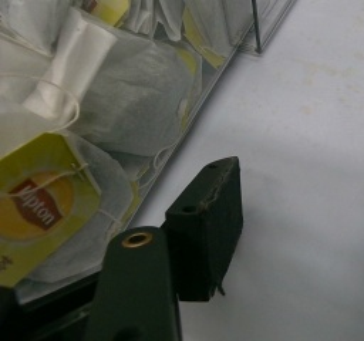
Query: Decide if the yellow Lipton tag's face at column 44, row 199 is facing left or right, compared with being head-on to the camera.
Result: right
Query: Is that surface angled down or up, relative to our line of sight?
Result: down
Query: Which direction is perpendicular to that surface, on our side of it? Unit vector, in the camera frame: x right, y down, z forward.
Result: x=0.79, y=0.31, z=-0.53
